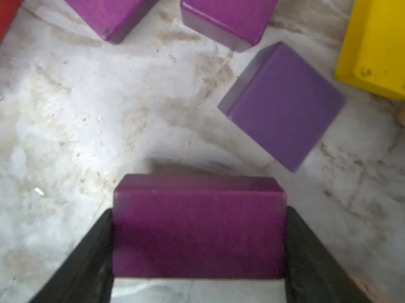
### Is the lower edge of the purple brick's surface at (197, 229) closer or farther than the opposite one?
Farther

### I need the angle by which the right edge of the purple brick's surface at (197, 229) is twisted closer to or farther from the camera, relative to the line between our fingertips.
1 degree farther

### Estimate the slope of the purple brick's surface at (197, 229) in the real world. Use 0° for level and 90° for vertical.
1 degree

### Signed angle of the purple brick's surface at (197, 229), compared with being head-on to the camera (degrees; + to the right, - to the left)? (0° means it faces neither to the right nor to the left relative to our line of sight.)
1

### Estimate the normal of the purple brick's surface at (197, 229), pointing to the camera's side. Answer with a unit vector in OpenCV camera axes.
(0.03, 0.26, -0.96)

